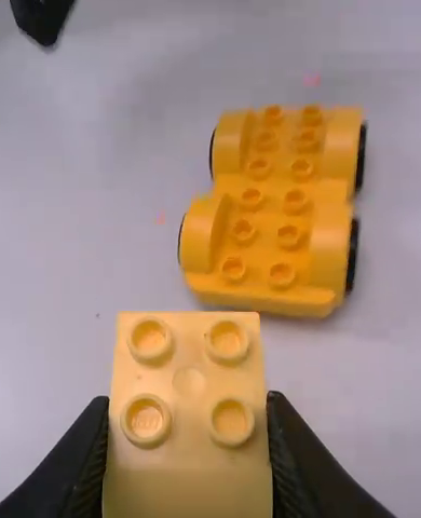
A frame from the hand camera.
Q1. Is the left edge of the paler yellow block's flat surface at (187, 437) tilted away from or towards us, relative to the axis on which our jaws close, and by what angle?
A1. 1° away.

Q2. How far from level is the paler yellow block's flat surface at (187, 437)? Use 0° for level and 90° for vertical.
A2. 16°.

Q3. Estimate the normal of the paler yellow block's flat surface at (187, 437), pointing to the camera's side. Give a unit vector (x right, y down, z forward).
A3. [0.03, -0.41, -0.91]

